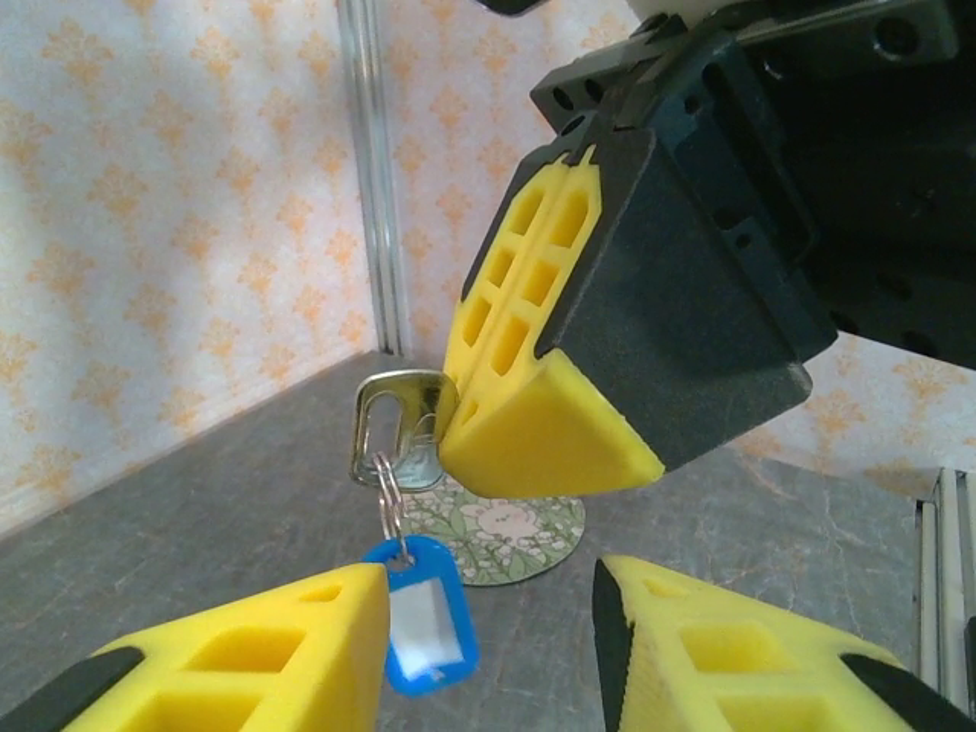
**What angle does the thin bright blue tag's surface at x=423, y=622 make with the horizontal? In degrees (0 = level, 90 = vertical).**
63°.

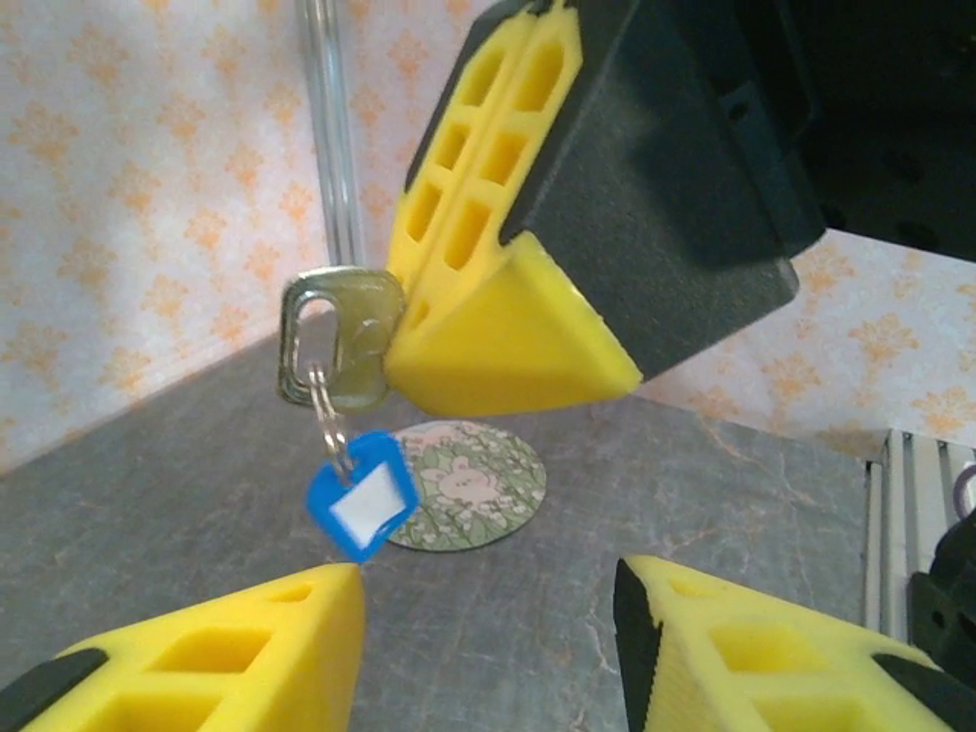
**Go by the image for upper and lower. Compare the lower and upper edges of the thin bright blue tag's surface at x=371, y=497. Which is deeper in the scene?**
Lower.

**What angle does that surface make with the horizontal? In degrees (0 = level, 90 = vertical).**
76°.

